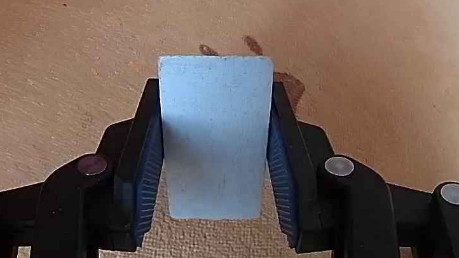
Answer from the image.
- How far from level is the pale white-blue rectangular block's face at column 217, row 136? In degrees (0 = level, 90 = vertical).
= 60 deg
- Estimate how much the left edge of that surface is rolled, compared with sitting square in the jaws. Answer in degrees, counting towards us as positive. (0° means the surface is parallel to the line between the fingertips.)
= -2
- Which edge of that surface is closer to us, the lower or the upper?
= upper
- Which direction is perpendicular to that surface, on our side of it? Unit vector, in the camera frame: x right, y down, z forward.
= [0.01, 0.54, -0.84]
